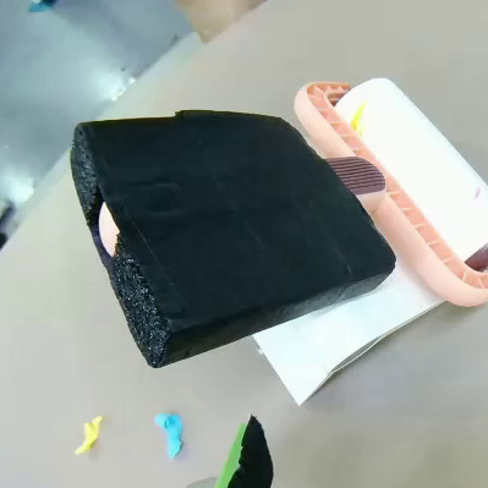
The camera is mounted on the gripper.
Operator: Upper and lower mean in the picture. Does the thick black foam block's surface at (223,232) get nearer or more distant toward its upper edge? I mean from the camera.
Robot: More distant.
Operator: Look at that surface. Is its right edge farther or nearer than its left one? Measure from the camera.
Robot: Farther.
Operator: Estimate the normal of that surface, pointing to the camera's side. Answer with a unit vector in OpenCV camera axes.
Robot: x=0.35, y=-0.58, z=-0.73
